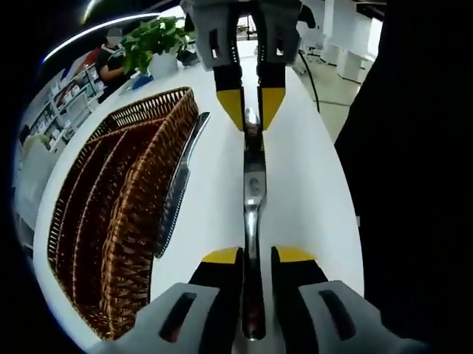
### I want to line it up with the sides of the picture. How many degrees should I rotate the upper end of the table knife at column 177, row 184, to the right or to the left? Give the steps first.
Ends: upper column 205, row 111; lower column 161, row 259
Result: turn it 16 degrees to the left

